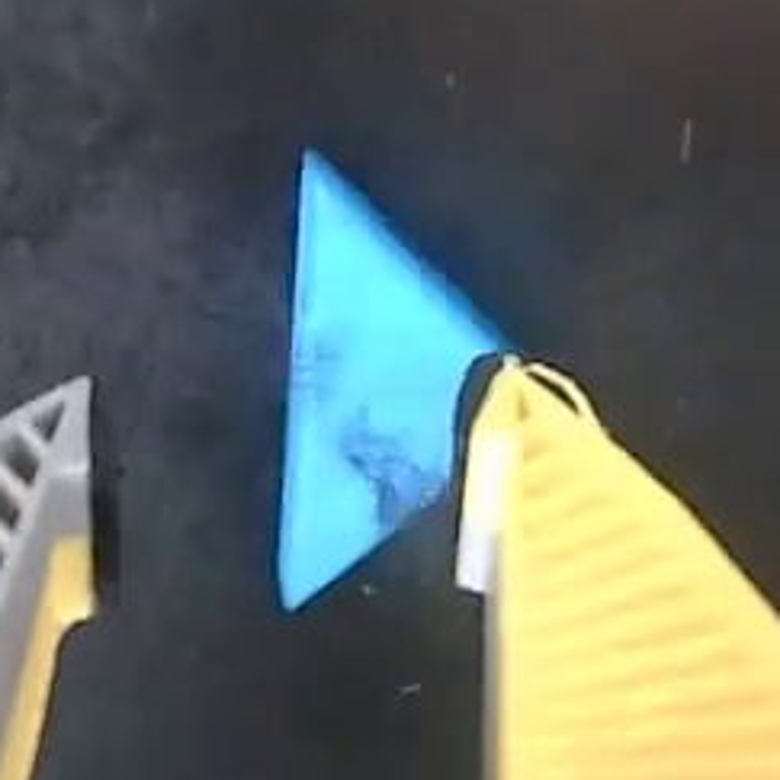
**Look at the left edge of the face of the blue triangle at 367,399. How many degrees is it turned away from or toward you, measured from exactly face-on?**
3 degrees toward

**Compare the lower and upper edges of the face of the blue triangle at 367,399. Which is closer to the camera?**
Upper

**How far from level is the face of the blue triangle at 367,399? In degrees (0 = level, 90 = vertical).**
4 degrees

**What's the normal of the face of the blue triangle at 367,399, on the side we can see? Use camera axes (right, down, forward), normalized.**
x=0.05, y=0.54, z=-0.84

